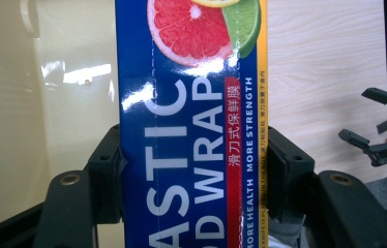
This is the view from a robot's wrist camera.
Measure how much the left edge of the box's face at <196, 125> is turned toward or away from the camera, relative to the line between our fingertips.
1 degree toward

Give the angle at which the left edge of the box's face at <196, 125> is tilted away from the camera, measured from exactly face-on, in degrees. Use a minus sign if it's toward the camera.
-8

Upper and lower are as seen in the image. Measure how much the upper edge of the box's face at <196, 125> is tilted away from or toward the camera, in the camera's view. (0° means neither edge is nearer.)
2 degrees toward

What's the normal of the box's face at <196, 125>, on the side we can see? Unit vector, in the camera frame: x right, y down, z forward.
[0.13, 0.03, -0.99]

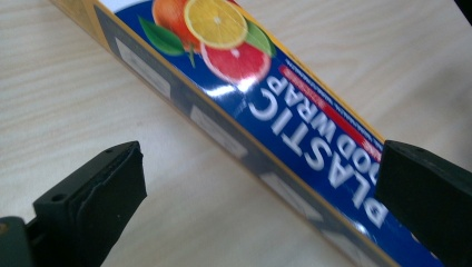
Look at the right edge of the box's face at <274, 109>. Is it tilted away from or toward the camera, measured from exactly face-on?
Away

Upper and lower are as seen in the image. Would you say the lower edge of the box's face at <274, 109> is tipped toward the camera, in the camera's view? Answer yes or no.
Yes

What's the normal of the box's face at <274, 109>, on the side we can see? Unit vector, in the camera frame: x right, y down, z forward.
[0.24, -0.23, -0.94]

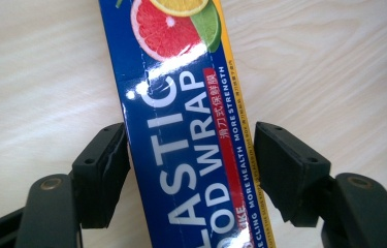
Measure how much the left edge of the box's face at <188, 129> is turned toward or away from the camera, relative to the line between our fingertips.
7 degrees toward

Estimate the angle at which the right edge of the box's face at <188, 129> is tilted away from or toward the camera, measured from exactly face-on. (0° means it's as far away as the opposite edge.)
11 degrees away

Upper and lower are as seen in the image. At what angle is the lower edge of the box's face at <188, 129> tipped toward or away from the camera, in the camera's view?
3 degrees toward

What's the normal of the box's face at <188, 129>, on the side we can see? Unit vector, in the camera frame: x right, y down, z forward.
[0.22, -0.08, -0.97]

